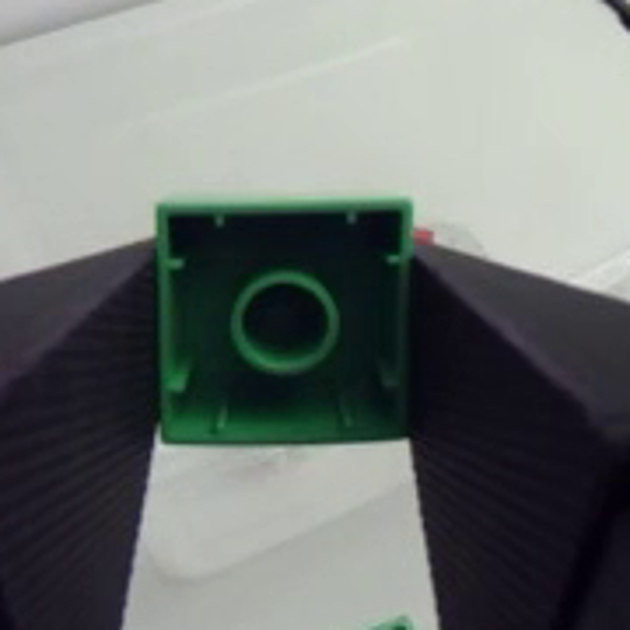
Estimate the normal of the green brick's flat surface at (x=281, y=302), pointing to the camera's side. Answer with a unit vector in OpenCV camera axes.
(0.03, 0.30, -0.95)
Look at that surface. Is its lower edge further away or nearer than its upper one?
Further away
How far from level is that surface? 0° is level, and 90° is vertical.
51°
